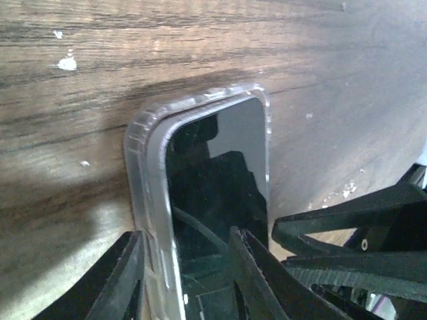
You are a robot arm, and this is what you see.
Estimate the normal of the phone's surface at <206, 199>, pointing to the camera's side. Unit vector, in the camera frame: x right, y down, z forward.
[0.79, 0.14, -0.59]
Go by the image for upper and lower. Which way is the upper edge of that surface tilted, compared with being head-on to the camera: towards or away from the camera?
Towards
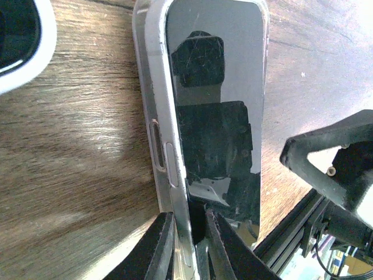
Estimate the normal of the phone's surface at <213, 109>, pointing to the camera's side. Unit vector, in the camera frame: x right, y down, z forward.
[0.62, 0.18, -0.76]
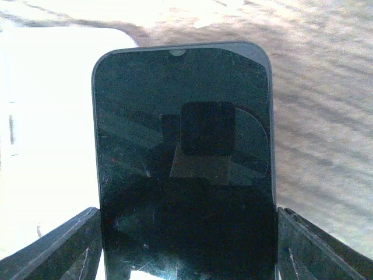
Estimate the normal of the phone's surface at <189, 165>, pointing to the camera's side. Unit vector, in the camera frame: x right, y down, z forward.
[-0.07, 0.05, -1.00]
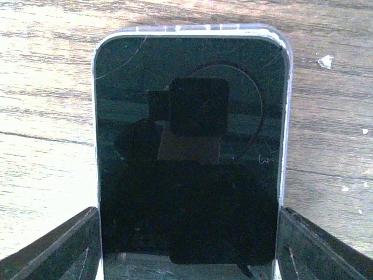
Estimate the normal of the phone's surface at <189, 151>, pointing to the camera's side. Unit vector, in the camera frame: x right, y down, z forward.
[-0.02, 0.14, -0.99]
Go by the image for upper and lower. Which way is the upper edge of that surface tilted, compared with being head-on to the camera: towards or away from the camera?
Towards
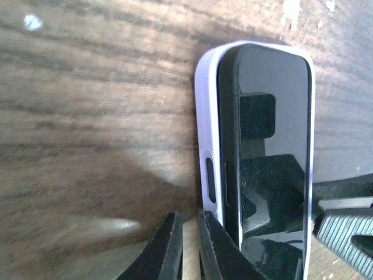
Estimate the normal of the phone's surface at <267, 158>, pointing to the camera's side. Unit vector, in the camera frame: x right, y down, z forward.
[0.55, 0.11, -0.83]
